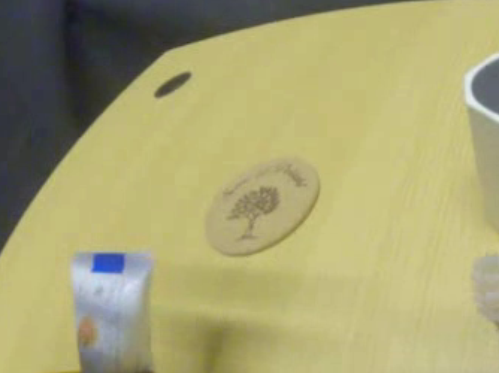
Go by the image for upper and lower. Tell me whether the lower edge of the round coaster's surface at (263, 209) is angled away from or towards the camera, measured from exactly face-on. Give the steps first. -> Normal (right, down, forward): (-0.47, -0.63, -0.61)
Result: Towards.
